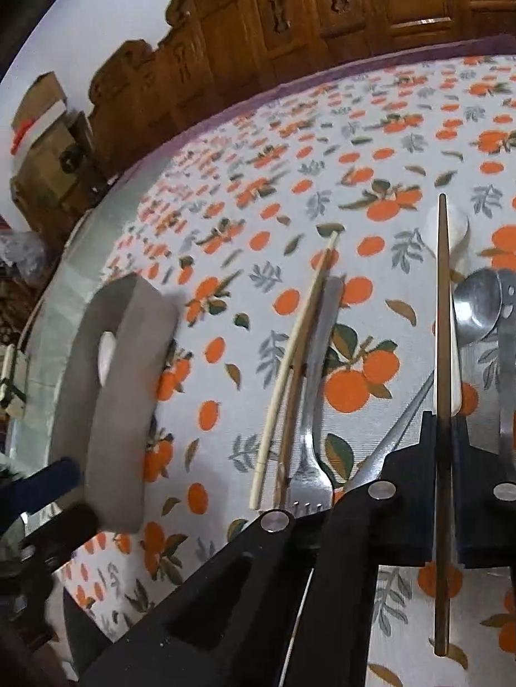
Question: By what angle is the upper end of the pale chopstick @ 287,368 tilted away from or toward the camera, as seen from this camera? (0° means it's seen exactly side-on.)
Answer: away by 16 degrees

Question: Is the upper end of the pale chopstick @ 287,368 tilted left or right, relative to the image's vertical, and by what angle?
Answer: right by 18 degrees

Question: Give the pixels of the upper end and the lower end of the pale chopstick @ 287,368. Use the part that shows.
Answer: 339,232 and 251,508

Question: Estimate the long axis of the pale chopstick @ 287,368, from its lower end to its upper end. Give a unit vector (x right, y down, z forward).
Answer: x=0.35, y=-0.90, z=0.27

